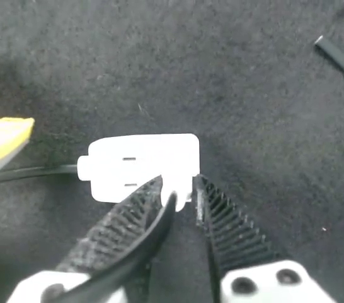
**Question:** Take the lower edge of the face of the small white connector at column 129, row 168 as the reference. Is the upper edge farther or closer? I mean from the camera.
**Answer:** Closer

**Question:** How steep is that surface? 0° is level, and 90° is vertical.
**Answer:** 4 degrees

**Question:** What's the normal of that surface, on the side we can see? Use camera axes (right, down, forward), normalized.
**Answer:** [-0.05, 0.13, -0.99]

